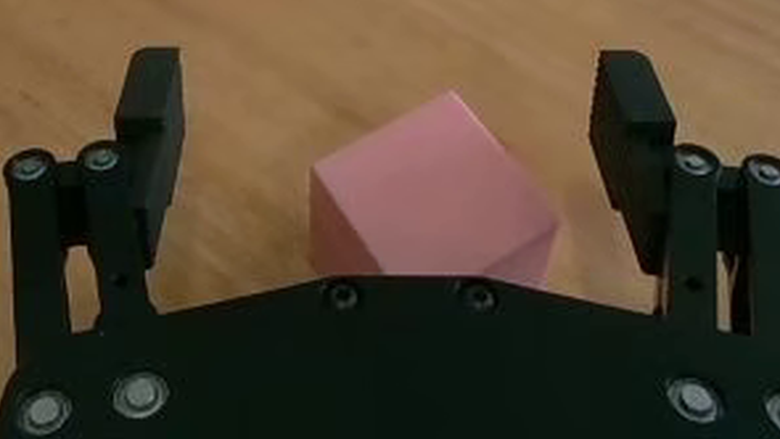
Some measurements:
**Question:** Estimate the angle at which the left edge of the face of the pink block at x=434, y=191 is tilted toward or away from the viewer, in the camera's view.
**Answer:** toward by 6 degrees

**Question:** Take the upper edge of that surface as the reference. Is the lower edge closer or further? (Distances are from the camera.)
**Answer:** closer

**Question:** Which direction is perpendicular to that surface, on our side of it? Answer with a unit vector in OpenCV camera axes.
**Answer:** [0.05, -0.49, -0.87]

